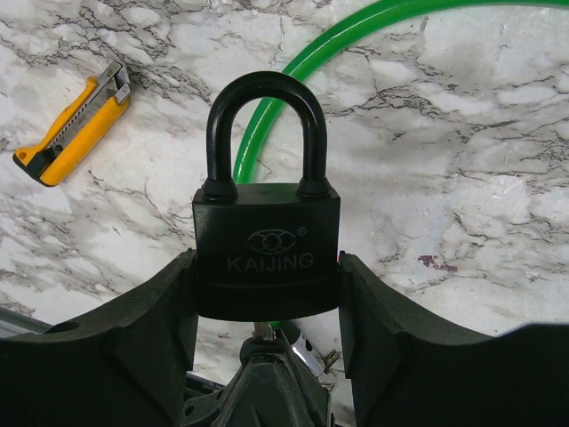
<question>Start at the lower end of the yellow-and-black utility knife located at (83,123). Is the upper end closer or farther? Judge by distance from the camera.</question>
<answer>Closer</answer>
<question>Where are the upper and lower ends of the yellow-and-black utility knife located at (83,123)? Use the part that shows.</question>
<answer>(129,70) and (35,179)</answer>
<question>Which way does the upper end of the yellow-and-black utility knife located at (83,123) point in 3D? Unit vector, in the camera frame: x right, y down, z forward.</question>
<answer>[0.76, -0.44, -0.47]</answer>
